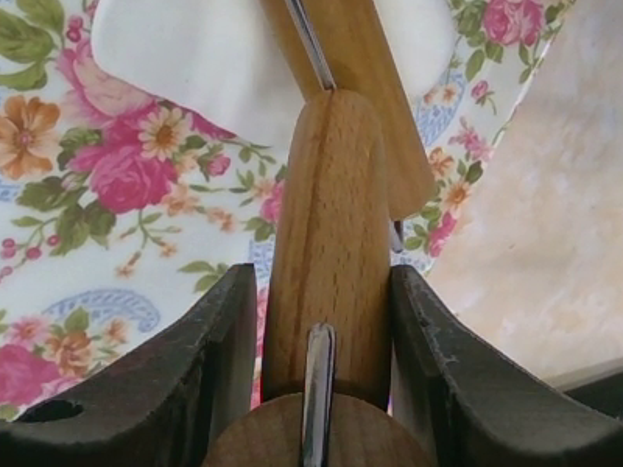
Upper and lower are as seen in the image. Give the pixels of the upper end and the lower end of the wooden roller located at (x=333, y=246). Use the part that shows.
(x=336, y=90) and (x=330, y=407)
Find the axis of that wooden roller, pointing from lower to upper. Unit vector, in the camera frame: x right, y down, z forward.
(0.03, -0.75, 0.67)
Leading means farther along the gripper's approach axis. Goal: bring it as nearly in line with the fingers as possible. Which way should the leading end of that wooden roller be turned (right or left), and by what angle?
turn it left by 1°
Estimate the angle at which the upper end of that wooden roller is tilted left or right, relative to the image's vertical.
right by 1°
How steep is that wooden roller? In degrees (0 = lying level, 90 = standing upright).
58°
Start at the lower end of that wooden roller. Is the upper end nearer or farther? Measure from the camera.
farther
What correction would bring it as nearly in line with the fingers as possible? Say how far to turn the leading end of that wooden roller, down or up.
turn it up by 5°
